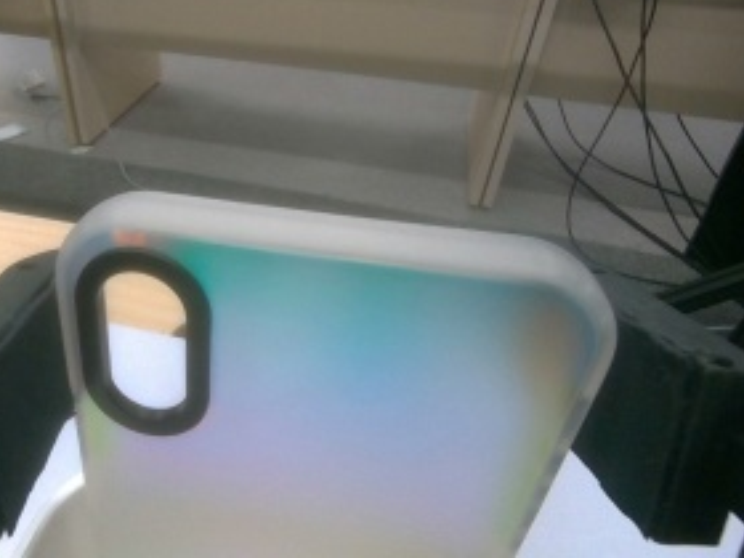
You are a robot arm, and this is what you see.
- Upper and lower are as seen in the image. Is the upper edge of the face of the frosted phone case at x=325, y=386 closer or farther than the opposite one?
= closer
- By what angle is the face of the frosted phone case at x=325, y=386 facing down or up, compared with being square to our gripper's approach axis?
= 8 deg down
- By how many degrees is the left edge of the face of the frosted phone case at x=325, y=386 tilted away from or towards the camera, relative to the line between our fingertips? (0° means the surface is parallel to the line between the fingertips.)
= 7 deg away
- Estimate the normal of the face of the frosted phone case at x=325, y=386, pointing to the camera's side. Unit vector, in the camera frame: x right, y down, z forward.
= (0.06, 0.49, -0.87)
